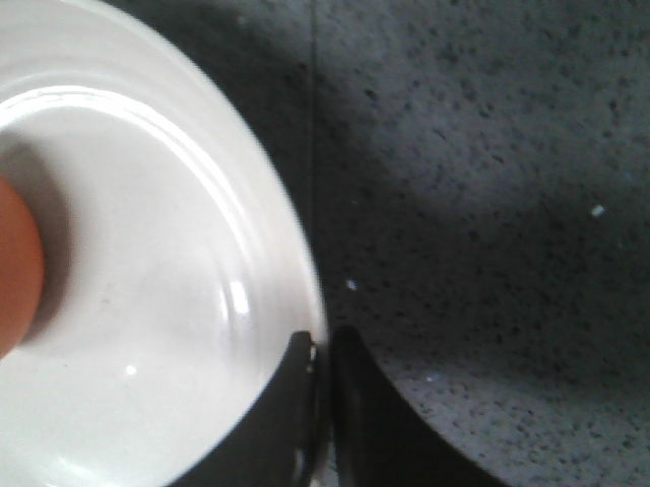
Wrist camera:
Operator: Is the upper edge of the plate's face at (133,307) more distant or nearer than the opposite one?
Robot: nearer
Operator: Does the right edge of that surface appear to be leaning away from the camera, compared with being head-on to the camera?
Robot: no
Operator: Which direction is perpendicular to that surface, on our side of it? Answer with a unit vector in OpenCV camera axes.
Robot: (-0.24, 0.13, -0.96)
